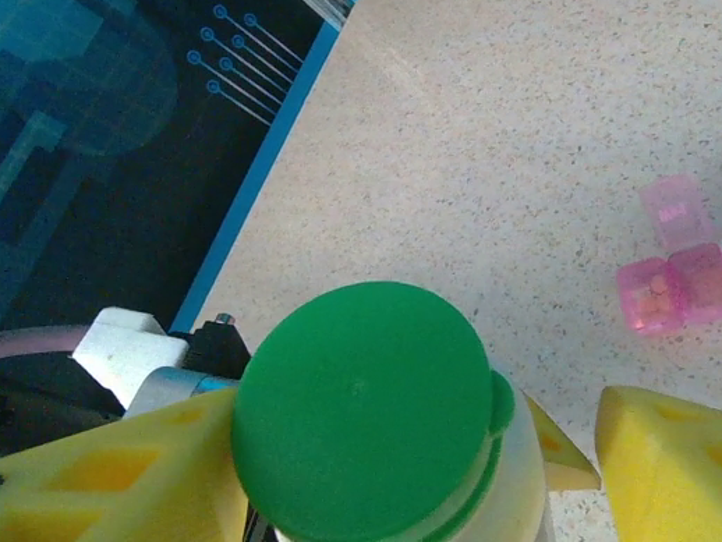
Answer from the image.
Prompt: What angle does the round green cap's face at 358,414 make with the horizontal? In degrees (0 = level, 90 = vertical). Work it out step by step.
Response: Normal (right, down, forward): x=-0.27, y=-0.55, z=-0.79
Up: x=-0.69, y=-0.37, z=-0.62
Result: 28°.

